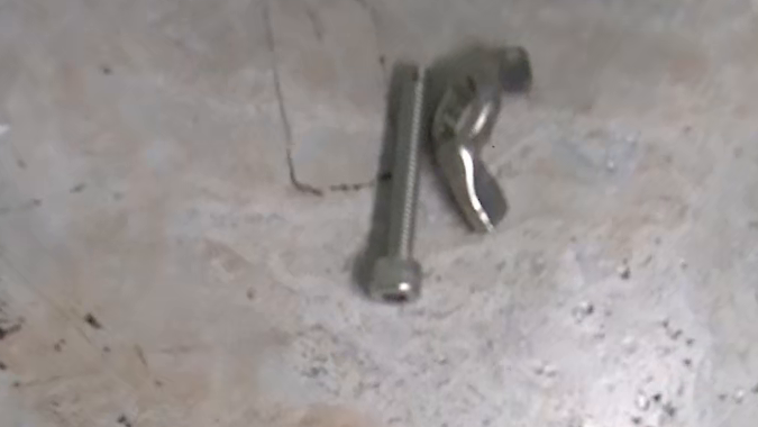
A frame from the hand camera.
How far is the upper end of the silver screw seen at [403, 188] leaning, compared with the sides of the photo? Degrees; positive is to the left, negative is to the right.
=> -5
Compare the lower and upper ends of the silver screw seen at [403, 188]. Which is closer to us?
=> lower
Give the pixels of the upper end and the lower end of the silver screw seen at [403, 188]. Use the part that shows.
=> [413, 63] and [394, 301]
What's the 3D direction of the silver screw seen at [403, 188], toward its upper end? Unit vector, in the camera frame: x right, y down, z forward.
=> (0.07, -0.93, 0.37)
